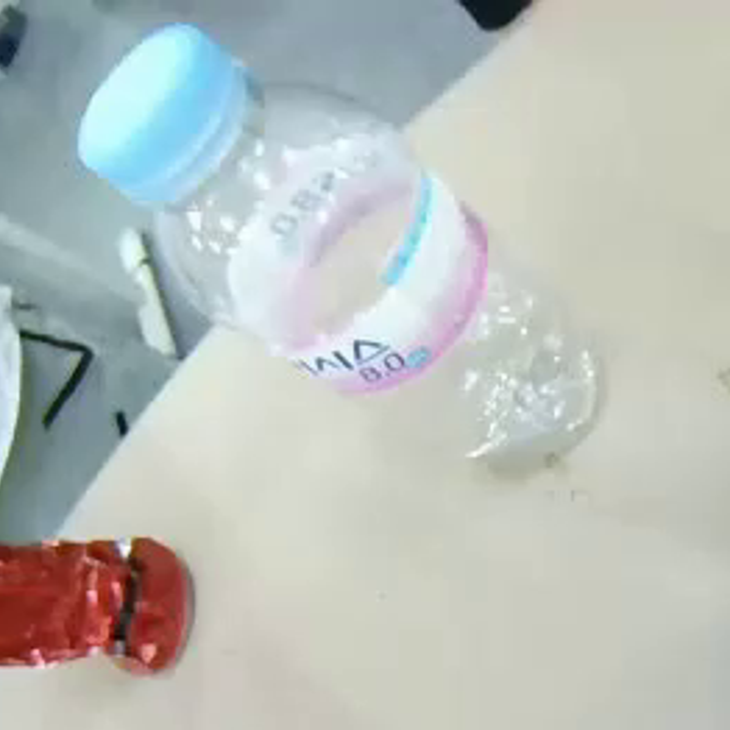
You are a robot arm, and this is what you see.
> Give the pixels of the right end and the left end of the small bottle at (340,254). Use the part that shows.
(577,439) and (106,77)
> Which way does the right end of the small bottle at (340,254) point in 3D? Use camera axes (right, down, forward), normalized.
[0.62, 0.41, 0.67]
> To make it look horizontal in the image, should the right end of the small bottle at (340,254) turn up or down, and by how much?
turn it 38 deg up
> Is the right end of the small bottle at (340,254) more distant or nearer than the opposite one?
more distant
